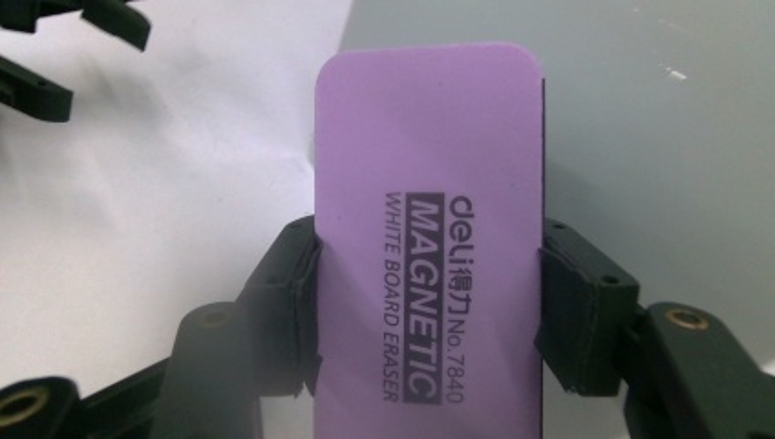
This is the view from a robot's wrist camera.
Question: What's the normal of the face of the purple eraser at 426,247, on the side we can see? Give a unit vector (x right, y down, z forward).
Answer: [-0.12, -0.05, -0.99]

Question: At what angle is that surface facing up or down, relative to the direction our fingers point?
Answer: Up by 21°.

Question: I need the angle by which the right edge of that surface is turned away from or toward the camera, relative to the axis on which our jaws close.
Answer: Toward the camera by 7°.

